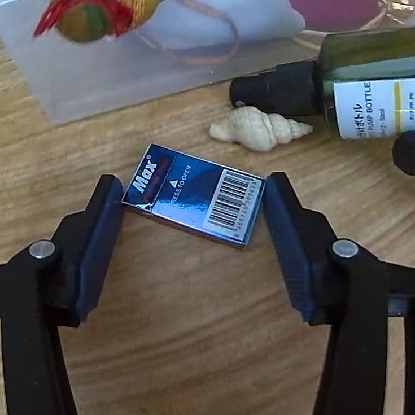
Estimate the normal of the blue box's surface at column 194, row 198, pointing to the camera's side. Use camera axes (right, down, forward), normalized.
[0.01, -0.31, -0.95]
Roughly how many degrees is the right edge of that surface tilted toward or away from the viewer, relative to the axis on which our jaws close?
Toward by 2 deg
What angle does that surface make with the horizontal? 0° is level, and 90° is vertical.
2 deg
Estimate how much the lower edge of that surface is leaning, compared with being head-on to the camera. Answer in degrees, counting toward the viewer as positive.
19
